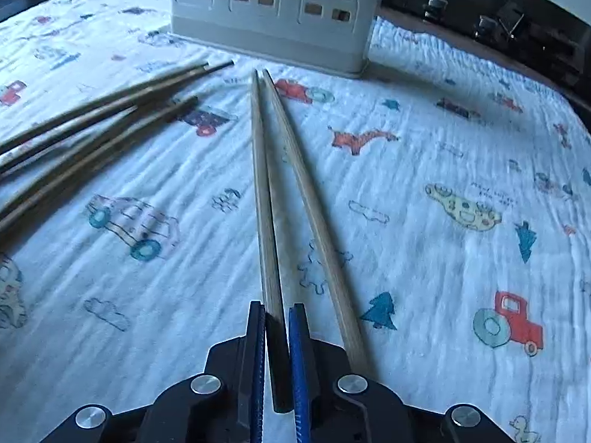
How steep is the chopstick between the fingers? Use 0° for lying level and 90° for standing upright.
1 degree

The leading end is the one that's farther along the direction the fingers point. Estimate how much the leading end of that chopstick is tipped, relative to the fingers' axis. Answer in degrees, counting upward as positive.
33

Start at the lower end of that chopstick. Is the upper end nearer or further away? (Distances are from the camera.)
further away

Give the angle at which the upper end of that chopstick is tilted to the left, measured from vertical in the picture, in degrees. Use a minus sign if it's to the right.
5

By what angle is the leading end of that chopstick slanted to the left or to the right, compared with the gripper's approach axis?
5 degrees left

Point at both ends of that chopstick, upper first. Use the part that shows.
(253, 70) and (282, 412)

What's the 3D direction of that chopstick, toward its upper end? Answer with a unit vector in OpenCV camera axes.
[-0.12, -0.74, 0.66]

